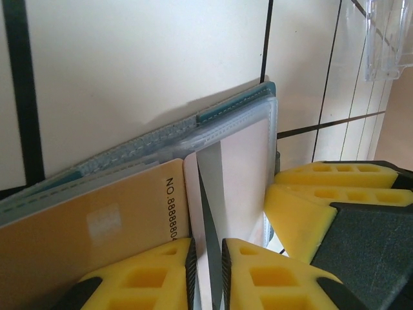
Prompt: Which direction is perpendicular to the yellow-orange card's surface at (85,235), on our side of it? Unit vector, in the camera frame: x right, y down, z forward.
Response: (0.68, 0.22, -0.70)

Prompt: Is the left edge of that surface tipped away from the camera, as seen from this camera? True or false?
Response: false

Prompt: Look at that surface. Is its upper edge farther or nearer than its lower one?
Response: nearer

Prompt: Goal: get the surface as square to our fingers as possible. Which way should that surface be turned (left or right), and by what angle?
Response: turn it left by 43°

